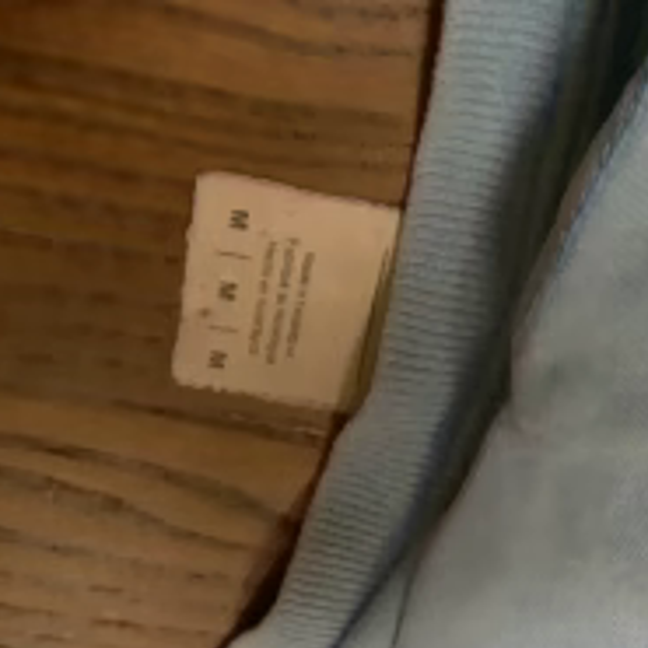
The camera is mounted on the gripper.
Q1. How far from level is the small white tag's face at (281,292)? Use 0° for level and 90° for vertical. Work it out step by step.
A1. Normal (right, down, forward): x=0.03, y=0.37, z=-0.93
Up: x=0.02, y=0.36, z=-0.93
Result: 1 deg.

